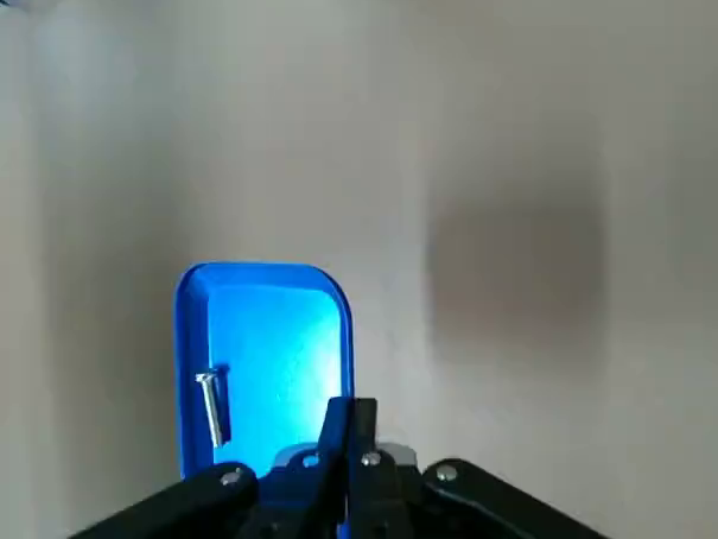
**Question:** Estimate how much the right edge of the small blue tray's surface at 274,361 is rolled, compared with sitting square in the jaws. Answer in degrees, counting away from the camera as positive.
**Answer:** -18

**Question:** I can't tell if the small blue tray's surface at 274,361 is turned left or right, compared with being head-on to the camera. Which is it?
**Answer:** Left

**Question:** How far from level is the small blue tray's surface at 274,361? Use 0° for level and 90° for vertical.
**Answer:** 14 degrees

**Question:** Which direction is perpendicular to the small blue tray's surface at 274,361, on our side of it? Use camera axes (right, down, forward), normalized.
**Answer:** [-0.35, 0.06, -0.93]

